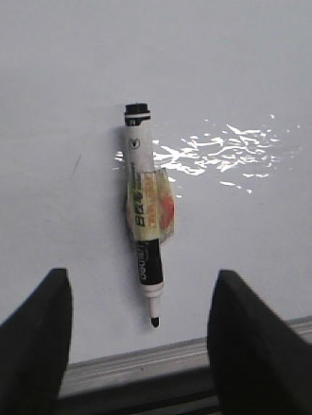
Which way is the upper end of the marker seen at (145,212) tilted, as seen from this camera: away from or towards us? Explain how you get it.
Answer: Ends: upper (135,103); lower (155,326)
Axis, lower to upper (right, down, forward): (-0.08, -0.96, -0.28)
Result: Towards
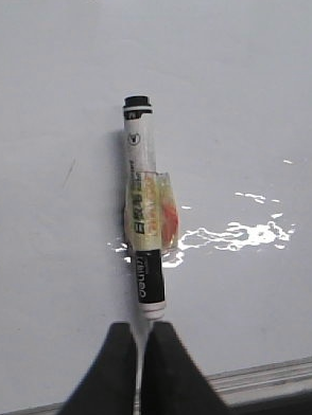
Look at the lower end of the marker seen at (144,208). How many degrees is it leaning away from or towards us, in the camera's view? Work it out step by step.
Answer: Ends: lower (153,319); upper (135,96)
Axis, upper to lower (right, down, forward): (0.08, 0.99, 0.07)
Result: Away by 4 deg
